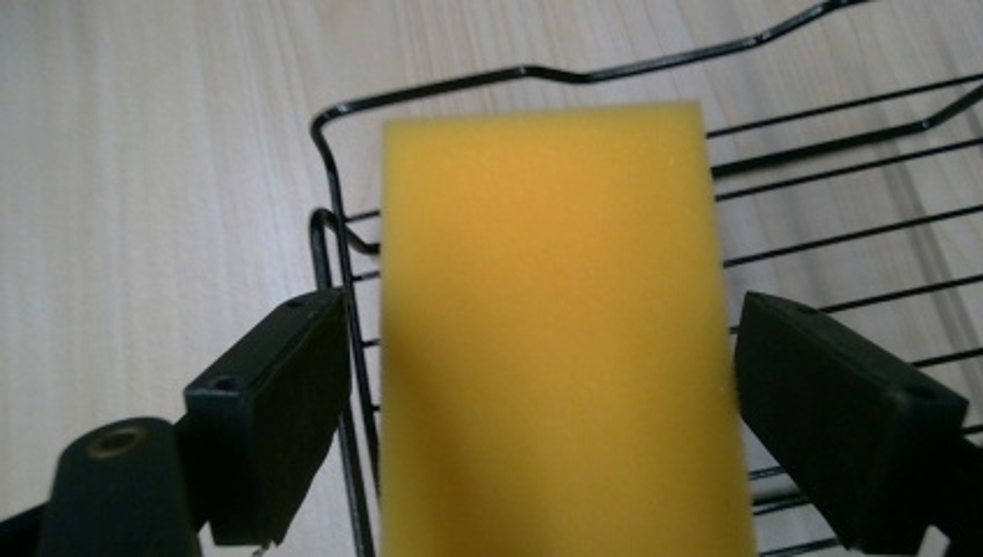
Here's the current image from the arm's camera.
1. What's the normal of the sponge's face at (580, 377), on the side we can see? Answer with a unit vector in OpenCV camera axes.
x=-0.06, y=-0.10, z=-0.99
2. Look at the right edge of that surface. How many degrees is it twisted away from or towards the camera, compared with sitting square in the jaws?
4° towards the camera.
